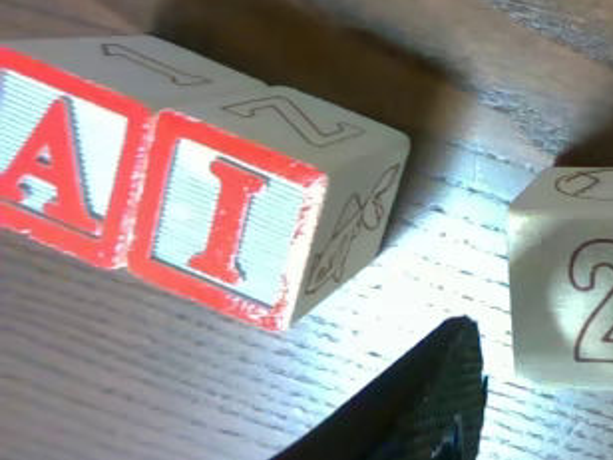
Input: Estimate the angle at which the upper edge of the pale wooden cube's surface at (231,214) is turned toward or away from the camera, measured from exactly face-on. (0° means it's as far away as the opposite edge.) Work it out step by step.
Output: Normal (right, down, forward): [-0.51, 0.29, -0.81]
Result: toward the camera by 19°
